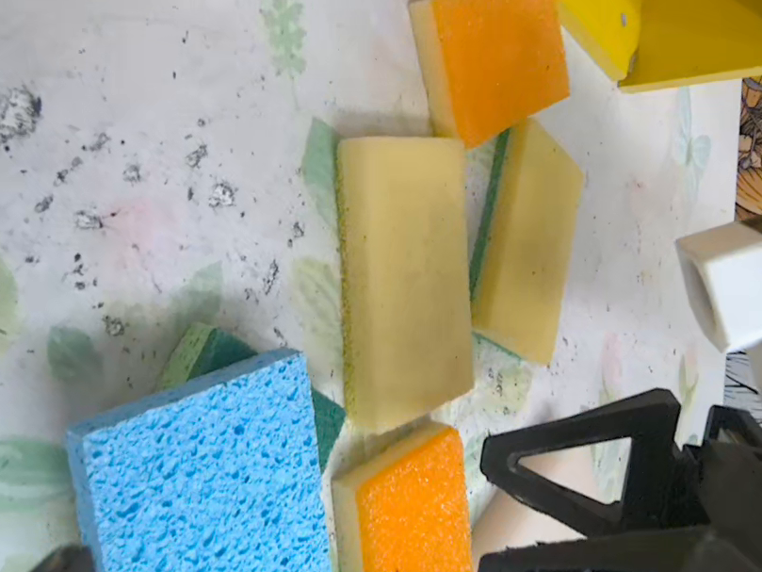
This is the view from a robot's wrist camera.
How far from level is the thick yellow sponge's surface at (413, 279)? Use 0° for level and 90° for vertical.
2 degrees
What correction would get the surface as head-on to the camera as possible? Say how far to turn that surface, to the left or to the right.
turn it to the left by 48 degrees
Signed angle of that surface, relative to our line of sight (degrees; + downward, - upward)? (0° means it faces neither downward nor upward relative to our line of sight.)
6
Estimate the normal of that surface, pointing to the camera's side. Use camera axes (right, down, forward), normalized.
[0.70, 0.08, -0.71]
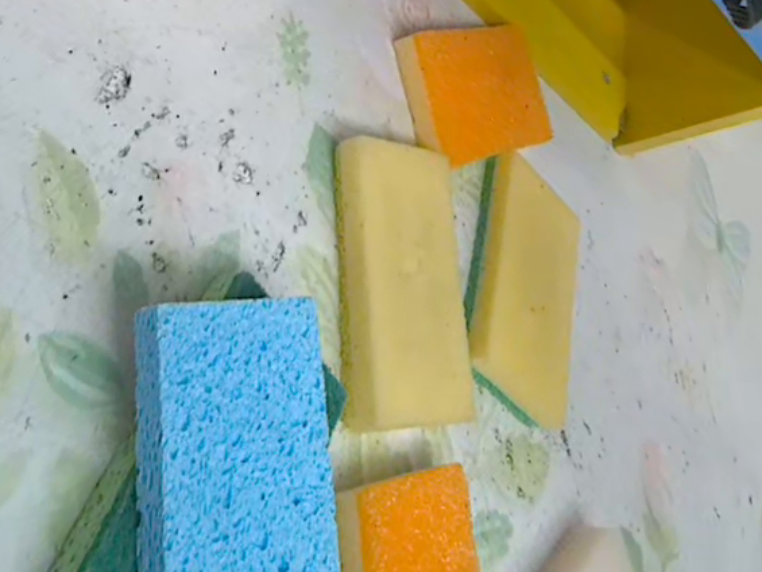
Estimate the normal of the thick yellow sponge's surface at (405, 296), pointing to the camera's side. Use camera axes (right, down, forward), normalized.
[0.74, -0.13, -0.66]
